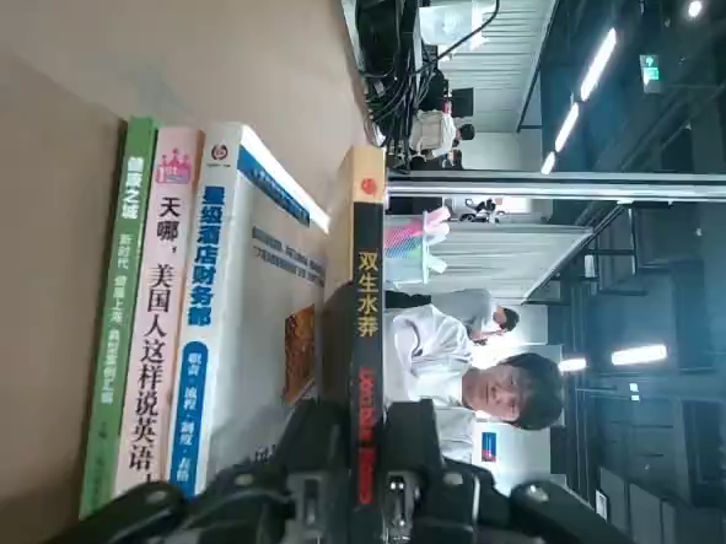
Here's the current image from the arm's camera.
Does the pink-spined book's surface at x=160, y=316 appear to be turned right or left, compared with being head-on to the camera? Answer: Left
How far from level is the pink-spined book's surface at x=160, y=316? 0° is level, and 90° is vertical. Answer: 89 degrees
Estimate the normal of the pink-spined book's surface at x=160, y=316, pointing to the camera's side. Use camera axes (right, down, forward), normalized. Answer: [-0.12, -0.15, -0.98]
